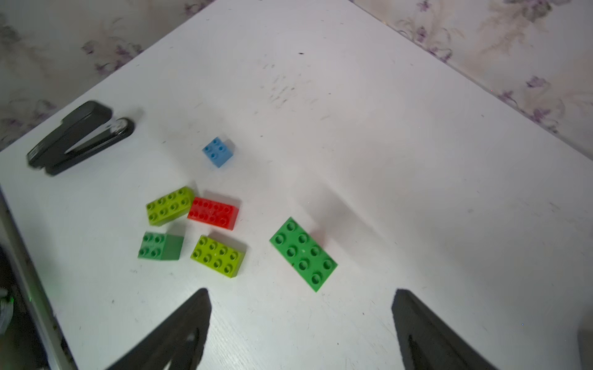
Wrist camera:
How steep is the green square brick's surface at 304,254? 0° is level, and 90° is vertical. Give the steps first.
Normal (right, down, forward): [-0.17, -0.20, -0.96]
Up: [-0.06, -0.32, -0.95]
Result: 9 degrees
